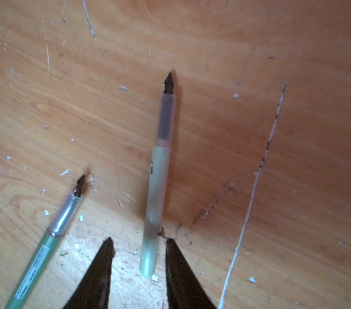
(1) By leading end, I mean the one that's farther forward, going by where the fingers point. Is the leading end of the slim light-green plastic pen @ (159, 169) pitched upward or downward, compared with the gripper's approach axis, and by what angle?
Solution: Upward by 68 degrees
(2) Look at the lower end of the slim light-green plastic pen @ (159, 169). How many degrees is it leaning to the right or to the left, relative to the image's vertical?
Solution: To the left by 7 degrees
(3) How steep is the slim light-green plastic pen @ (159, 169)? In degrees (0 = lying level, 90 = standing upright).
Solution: 2 degrees
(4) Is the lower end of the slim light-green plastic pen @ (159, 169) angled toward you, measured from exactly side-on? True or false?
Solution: False
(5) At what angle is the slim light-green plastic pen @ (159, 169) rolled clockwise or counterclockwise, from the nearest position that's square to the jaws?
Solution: Clockwise by 8 degrees
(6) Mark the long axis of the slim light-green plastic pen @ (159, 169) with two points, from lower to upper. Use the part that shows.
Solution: (145, 277) and (172, 71)
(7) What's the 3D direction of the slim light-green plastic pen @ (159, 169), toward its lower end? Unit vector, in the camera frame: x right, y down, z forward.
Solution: x=-0.14, y=0.99, z=0.07
